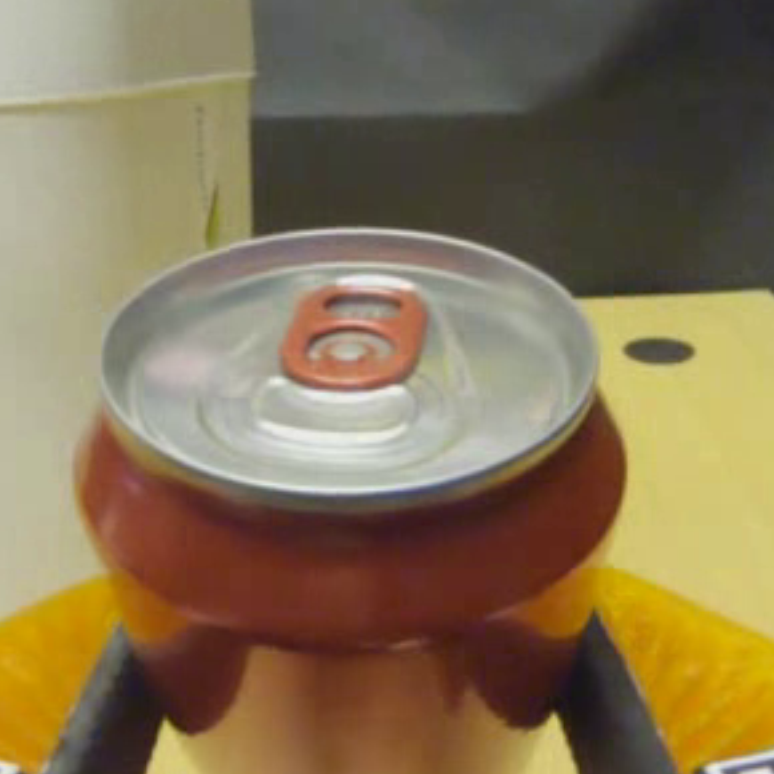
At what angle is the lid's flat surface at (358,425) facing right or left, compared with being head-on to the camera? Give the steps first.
Normal (right, down, forward): x=0.01, y=-0.71, z=-0.70
Result: 0°
